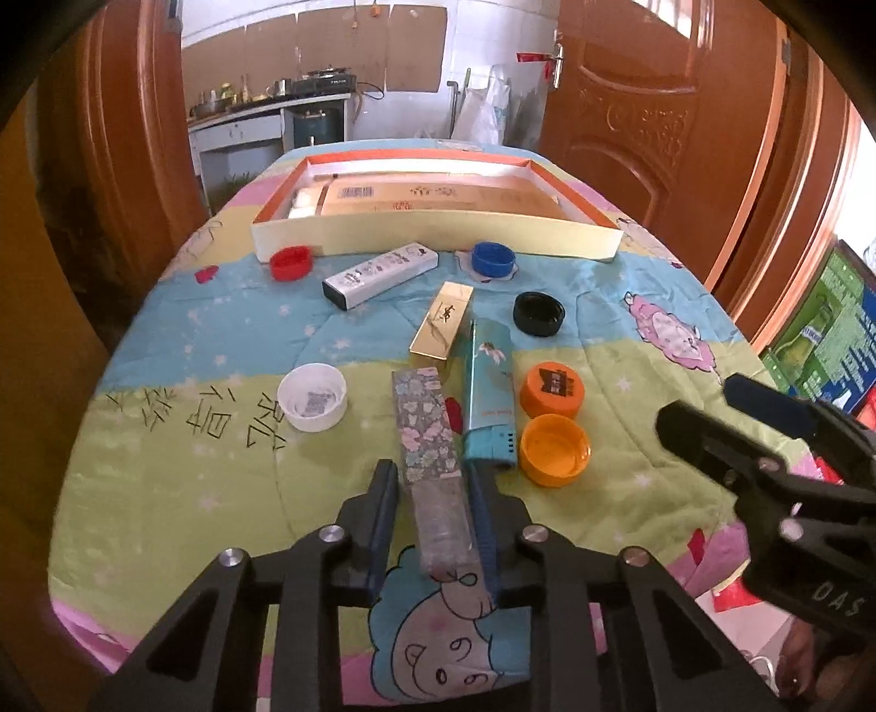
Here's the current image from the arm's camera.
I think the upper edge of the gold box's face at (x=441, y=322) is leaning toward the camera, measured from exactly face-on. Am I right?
no
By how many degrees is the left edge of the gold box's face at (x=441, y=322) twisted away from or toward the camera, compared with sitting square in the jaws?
4 deg toward the camera
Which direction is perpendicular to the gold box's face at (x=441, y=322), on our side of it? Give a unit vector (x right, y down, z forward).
(0.09, -0.67, -0.74)
